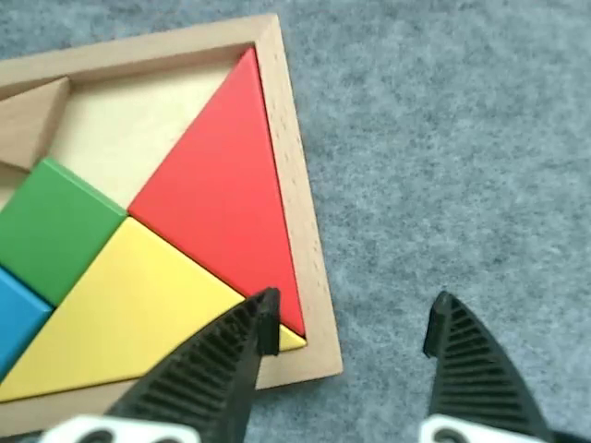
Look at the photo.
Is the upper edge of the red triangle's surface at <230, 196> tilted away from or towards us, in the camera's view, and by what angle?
away by 13°
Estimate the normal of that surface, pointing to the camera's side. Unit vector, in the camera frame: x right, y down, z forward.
[-0.02, -0.15, -0.99]
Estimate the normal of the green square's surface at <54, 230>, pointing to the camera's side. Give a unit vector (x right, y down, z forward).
[-0.04, -0.15, -0.99]
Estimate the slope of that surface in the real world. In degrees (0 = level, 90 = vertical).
1°
